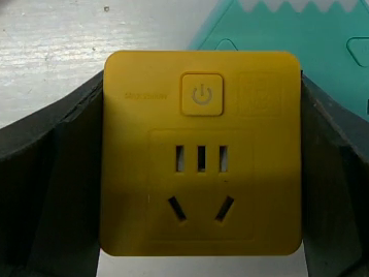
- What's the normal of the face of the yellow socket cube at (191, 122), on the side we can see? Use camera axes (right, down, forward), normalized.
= (-0.05, 0.08, -1.00)
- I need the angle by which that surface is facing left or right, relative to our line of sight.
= Left by 2 degrees.
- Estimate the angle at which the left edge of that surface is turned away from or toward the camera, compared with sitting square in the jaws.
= Toward by 3 degrees.
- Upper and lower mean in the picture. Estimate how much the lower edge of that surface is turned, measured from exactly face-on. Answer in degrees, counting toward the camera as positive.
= -3
